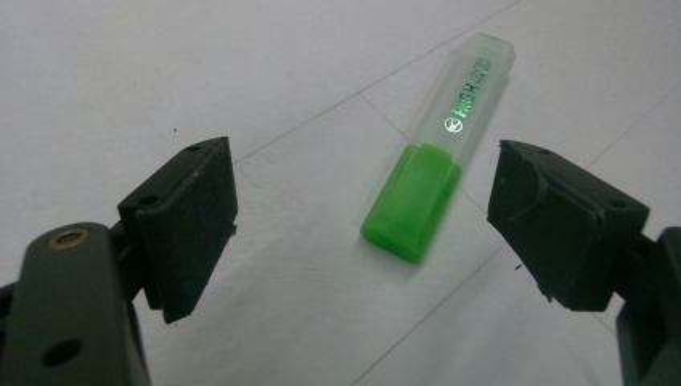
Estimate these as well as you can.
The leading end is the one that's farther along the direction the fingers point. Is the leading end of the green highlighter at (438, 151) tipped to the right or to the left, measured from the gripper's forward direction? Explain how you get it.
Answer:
Ends: upper (497, 38); lower (386, 250)
Axis, lower to upper (right, down, forward): (0.49, -0.75, 0.44)
Fingers: (0.00, -0.30, 0.95)
Result: Right.
